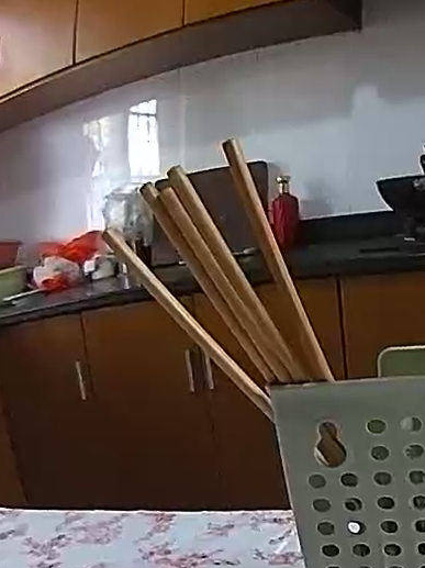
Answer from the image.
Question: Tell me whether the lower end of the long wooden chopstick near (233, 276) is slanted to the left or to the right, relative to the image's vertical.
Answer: right

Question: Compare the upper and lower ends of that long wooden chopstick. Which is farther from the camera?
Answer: lower

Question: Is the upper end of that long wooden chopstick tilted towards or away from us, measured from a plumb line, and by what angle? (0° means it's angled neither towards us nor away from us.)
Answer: 17 degrees towards

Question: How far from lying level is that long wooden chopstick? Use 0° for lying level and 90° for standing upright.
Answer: 62 degrees

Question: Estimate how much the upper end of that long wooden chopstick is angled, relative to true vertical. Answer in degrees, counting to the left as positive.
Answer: 24

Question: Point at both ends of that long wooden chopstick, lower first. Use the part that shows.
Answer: (298, 384) and (173, 167)

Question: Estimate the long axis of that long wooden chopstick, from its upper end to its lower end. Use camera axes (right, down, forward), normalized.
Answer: [0.51, 0.80, 0.31]

